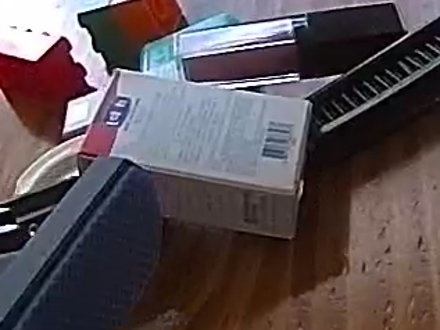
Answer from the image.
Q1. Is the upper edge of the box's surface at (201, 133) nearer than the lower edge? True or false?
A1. false

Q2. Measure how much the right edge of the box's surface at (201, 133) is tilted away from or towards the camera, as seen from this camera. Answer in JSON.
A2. {"direction": "towards", "degrees": 1}

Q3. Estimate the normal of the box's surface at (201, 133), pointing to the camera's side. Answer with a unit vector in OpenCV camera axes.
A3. x=0.00, y=-0.70, z=-0.71

